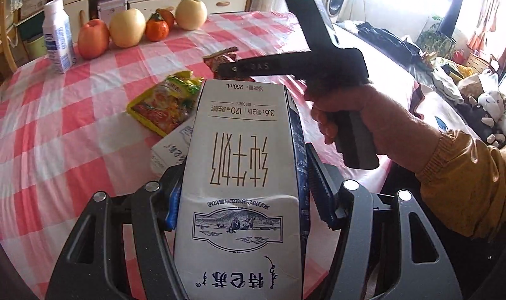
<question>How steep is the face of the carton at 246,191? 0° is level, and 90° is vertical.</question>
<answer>12 degrees</answer>
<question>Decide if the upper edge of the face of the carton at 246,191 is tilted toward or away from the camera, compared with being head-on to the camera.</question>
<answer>away from the camera</answer>
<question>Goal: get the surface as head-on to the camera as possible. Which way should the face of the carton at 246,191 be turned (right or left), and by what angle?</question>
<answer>turn it 2 degrees left</answer>
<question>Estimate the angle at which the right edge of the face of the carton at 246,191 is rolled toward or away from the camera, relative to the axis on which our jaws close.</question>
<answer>3 degrees away from the camera</answer>
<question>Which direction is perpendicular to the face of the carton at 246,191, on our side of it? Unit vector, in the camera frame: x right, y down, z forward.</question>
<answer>x=0.06, y=-0.44, z=-0.90</answer>
